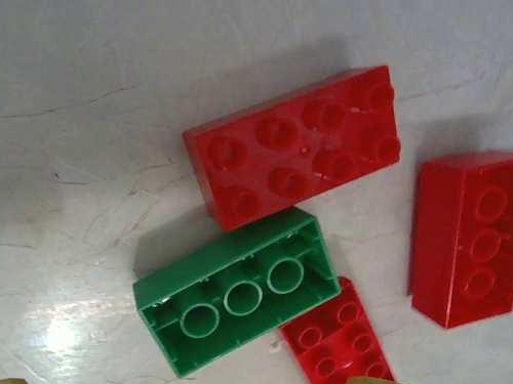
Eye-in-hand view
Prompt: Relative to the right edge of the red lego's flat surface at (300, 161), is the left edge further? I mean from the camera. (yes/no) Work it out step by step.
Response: Normal (right, down, forward): (0.34, 0.15, -0.93)
Result: no

